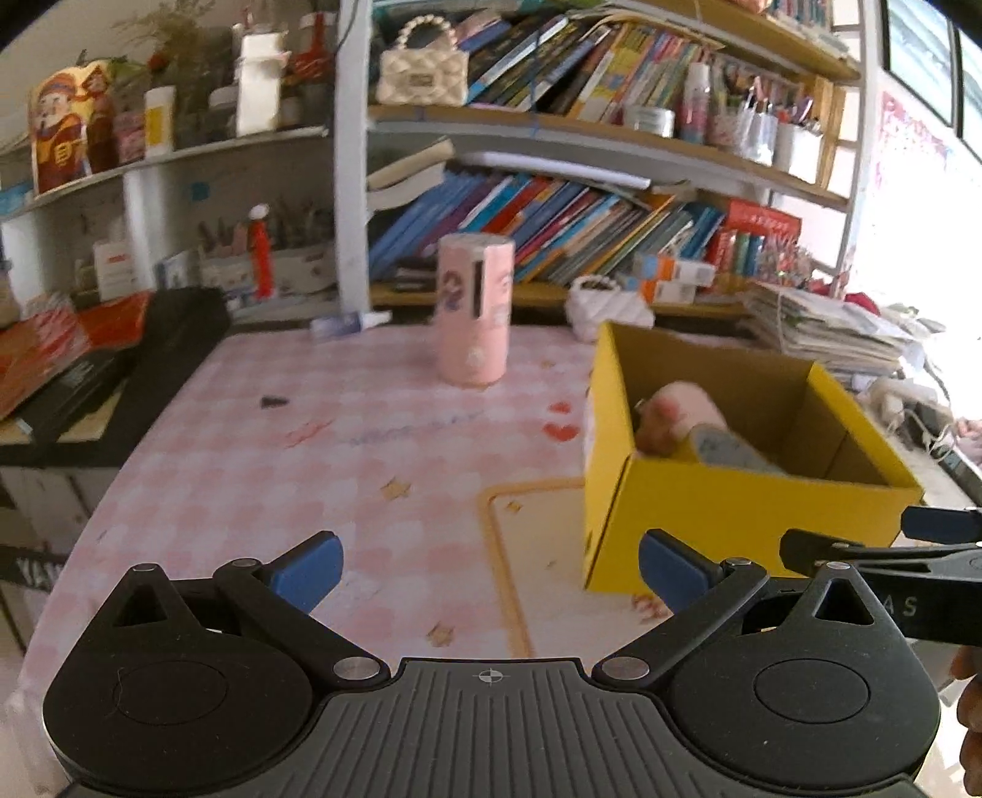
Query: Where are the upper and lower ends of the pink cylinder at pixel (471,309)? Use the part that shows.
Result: (473,233) and (470,386)
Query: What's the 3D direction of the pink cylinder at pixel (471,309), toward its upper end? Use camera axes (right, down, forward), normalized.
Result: x=0.04, y=-0.87, z=-0.48
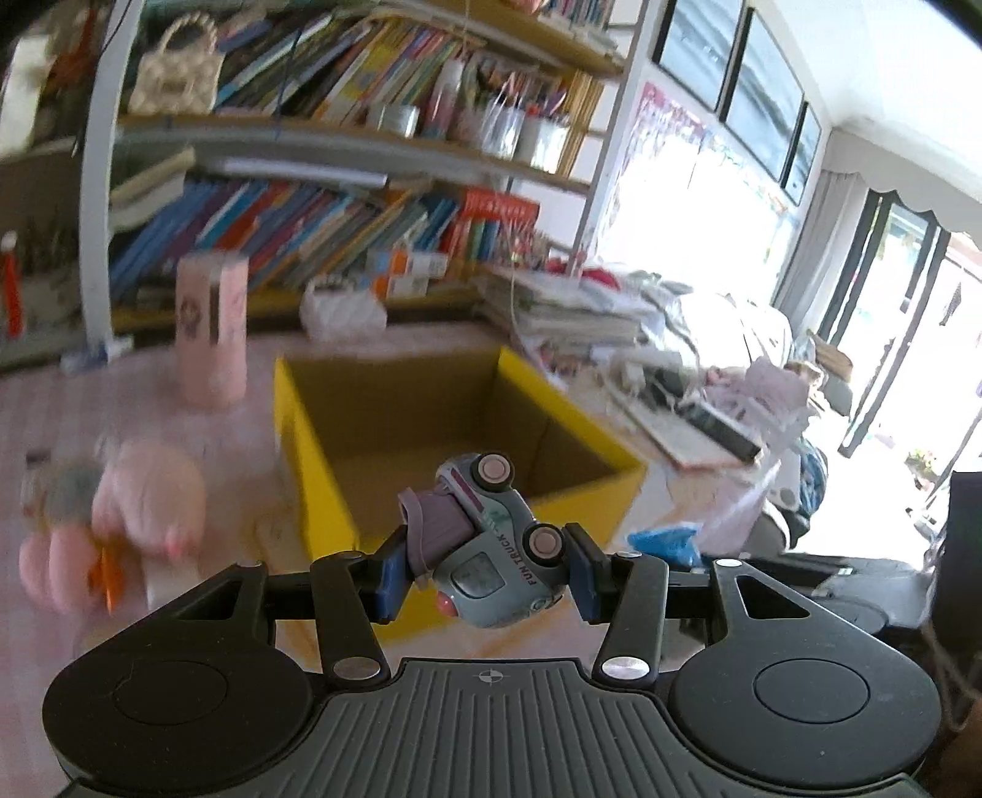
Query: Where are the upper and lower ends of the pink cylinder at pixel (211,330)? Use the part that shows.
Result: (211,250) and (216,409)
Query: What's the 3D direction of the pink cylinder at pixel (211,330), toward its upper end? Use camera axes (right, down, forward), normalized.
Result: x=0.22, y=-0.86, z=-0.46
